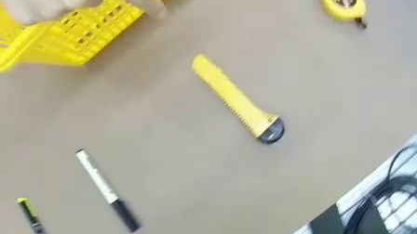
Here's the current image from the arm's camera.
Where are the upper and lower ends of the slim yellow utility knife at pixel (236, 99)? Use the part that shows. (194, 59) and (276, 142)
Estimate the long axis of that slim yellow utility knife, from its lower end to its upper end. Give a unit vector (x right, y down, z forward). (-0.68, -0.71, 0.17)
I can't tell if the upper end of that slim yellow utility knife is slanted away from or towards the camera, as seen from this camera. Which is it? Away.
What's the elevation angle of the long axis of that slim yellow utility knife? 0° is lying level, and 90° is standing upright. 3°.
